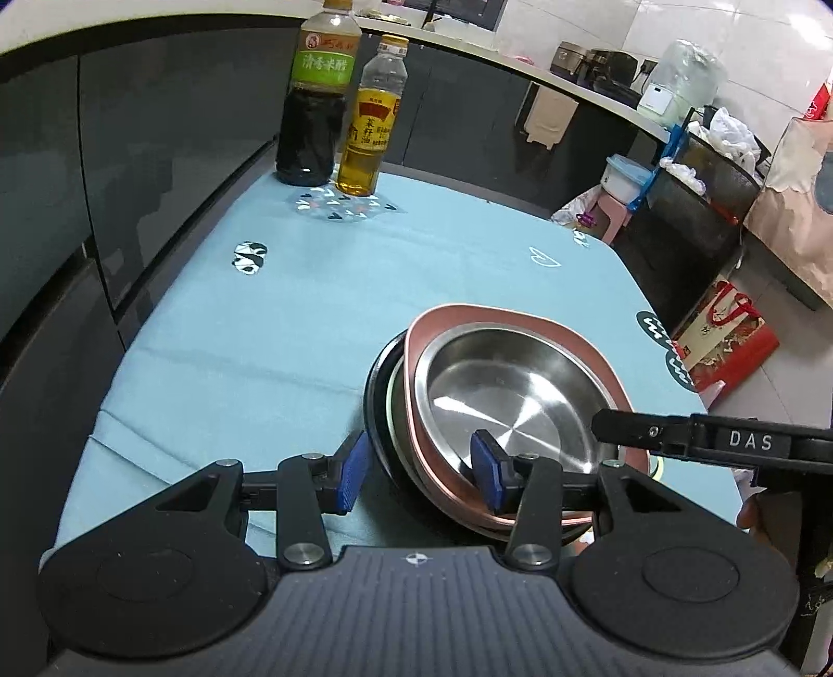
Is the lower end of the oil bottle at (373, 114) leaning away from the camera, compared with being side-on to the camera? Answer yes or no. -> yes
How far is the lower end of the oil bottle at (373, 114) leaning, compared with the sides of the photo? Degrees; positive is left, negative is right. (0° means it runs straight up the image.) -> 15
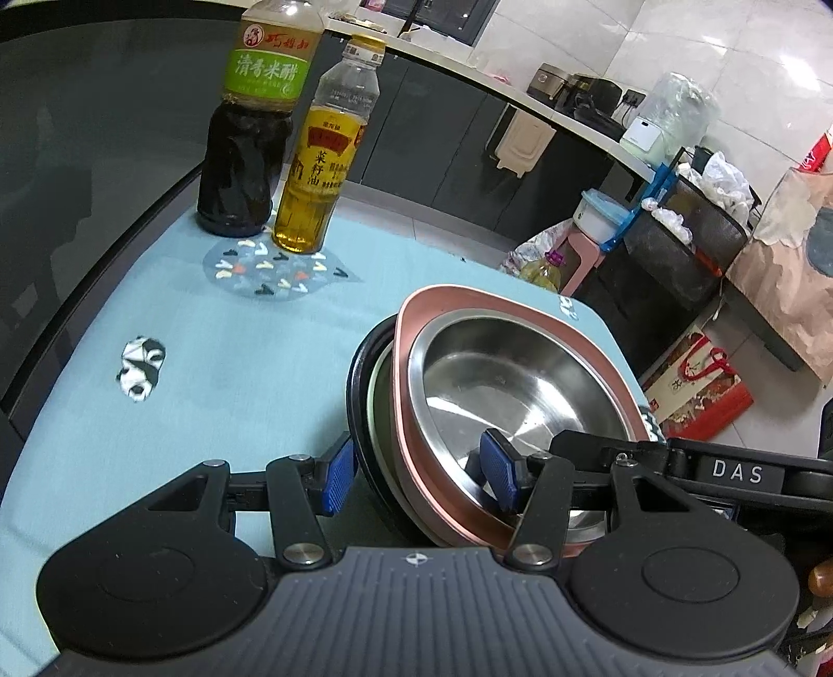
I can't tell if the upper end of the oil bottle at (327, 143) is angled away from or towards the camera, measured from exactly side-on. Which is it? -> towards
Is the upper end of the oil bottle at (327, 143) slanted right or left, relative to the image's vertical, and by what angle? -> right by 21 degrees
